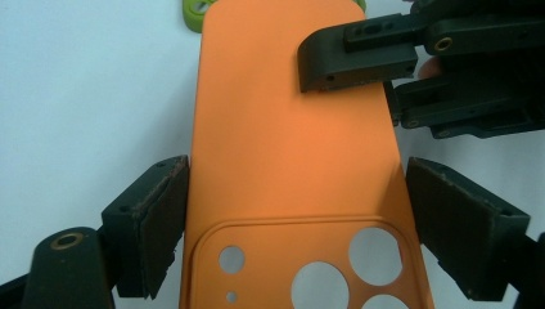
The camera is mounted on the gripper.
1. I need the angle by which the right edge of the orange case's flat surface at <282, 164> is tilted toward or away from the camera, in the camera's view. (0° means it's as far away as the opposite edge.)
4 degrees away from the camera
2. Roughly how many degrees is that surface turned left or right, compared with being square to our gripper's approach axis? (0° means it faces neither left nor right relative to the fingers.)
3 degrees right
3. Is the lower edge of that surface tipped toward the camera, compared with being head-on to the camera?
yep
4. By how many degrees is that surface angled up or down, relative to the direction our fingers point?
42 degrees up
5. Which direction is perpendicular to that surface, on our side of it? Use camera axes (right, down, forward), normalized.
[0.04, -0.40, -0.92]
